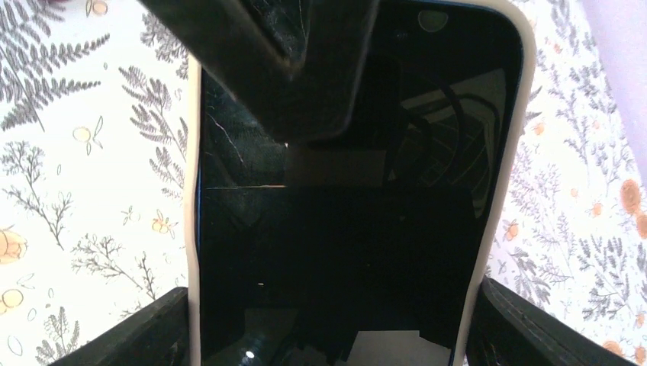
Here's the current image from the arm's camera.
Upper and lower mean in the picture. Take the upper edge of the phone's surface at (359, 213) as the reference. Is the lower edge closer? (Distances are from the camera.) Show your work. Normal (right, down, forward): x=0.03, y=0.23, z=-0.97
Result: no
